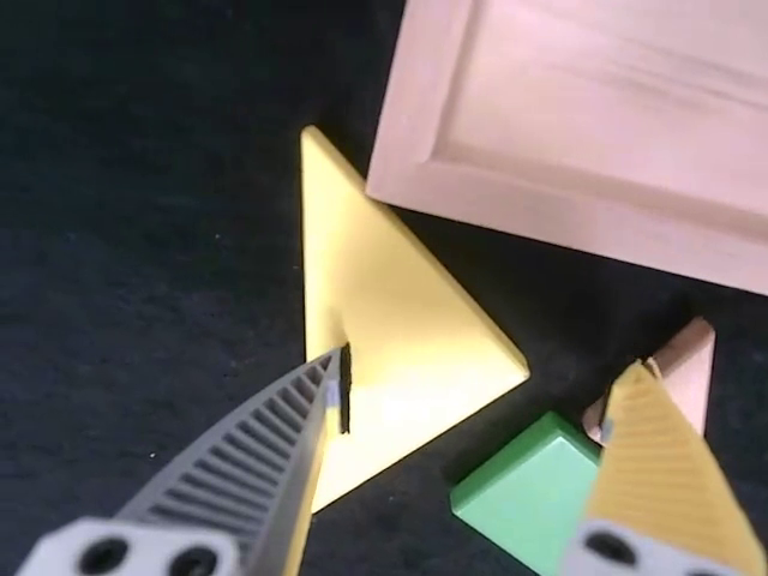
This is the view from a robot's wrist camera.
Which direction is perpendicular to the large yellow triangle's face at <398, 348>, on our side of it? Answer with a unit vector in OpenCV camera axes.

[-0.04, 0.42, -0.91]

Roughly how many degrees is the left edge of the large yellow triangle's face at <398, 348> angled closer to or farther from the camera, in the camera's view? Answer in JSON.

{"direction": "farther", "degrees": 1}

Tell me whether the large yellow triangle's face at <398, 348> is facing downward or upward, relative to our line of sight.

Down

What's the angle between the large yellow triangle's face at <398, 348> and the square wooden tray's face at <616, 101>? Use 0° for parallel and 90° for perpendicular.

2°

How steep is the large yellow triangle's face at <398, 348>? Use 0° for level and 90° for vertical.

1°

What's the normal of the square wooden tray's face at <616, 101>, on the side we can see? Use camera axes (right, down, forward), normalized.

[0.00, 0.44, -0.90]

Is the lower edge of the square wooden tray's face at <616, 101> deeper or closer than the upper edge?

Deeper

